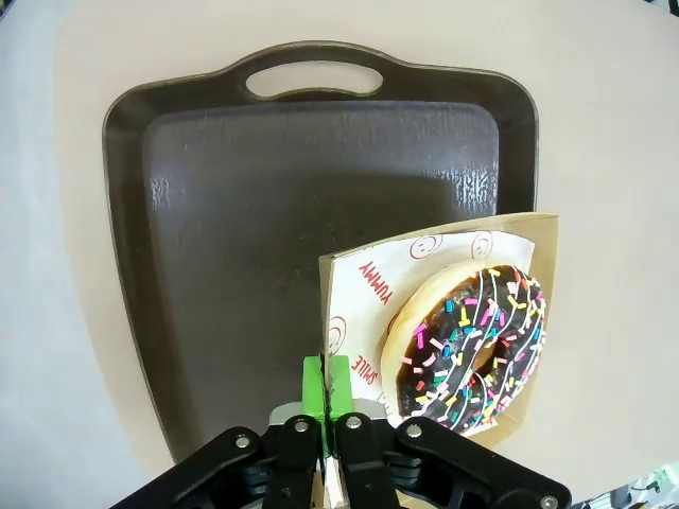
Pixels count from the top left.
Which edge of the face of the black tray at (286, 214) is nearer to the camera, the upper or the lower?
upper
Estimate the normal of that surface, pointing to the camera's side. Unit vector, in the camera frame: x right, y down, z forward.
x=0.01, y=0.29, z=-0.96
